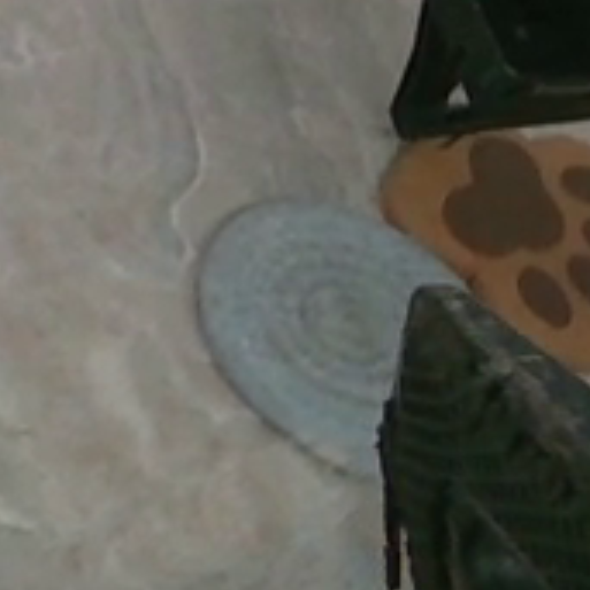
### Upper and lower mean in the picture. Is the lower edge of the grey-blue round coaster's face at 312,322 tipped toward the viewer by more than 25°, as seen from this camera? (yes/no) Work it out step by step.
Normal (right, down, forward): (0.36, -0.58, -0.73)
Result: yes

